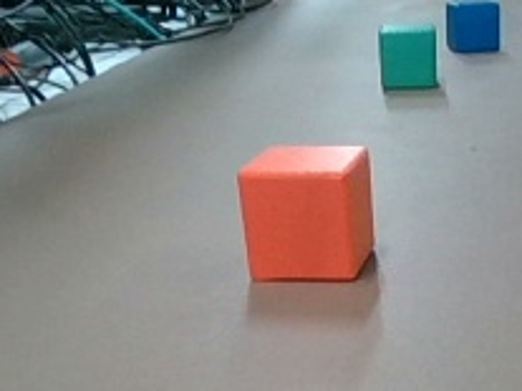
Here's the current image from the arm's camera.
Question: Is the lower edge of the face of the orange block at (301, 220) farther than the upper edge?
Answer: yep

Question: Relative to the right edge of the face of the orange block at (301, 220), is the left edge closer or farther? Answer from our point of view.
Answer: farther

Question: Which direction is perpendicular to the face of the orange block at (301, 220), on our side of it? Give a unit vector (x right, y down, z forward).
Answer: [-0.29, 0.26, -0.92]

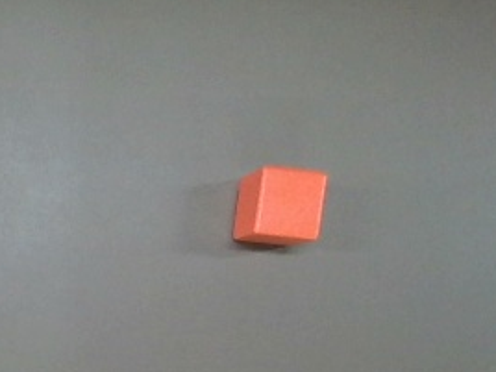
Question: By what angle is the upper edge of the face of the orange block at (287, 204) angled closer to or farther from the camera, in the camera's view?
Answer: farther from the camera by 7°

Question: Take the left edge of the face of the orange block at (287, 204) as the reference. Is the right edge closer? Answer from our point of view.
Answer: nope

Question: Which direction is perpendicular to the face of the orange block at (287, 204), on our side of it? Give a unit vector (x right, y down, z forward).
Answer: [0.35, -0.14, -0.93]

